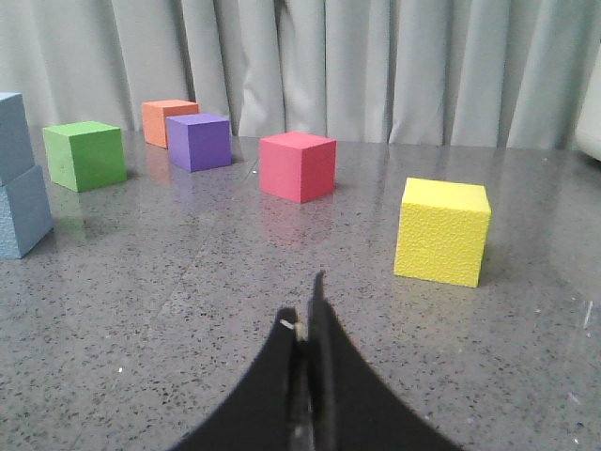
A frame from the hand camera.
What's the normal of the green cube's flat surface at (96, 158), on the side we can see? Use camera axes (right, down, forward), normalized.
[0.78, 0.26, -0.56]

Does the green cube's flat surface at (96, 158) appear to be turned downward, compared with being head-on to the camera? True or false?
True

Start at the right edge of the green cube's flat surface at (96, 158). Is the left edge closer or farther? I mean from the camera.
Closer

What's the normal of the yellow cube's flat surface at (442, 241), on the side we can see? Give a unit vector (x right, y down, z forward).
[-0.29, 0.39, -0.87]

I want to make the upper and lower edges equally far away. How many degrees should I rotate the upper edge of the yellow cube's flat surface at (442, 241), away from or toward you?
Turn it 25° away from me

